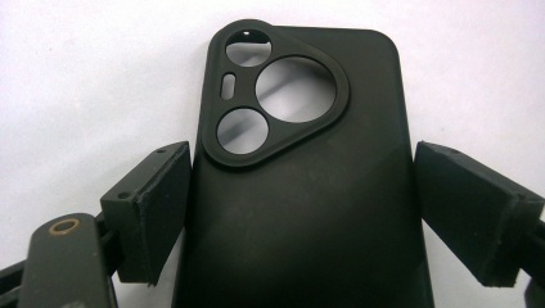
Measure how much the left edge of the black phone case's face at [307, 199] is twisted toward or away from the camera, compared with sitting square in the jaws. toward by 1°
